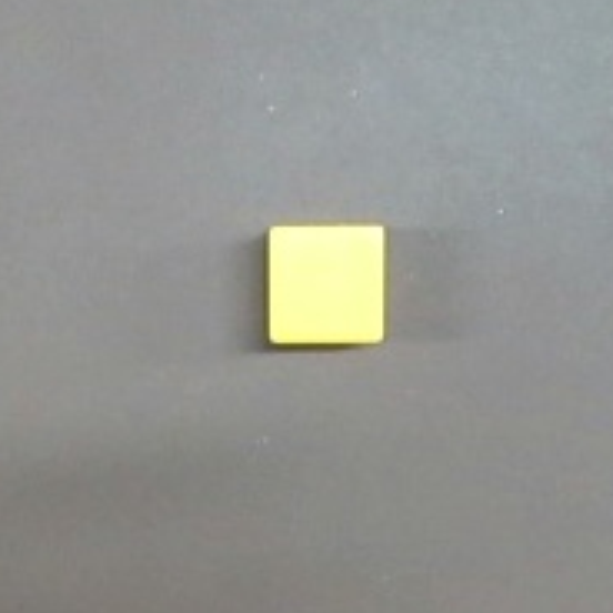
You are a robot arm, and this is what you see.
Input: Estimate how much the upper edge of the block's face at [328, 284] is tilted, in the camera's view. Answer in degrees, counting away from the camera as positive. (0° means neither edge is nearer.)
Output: 3
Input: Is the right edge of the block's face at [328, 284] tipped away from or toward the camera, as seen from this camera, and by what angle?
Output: Toward by 1 degree.
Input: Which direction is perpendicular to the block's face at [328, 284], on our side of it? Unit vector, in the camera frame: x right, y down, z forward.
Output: x=-0.04, y=-0.03, z=-1.00
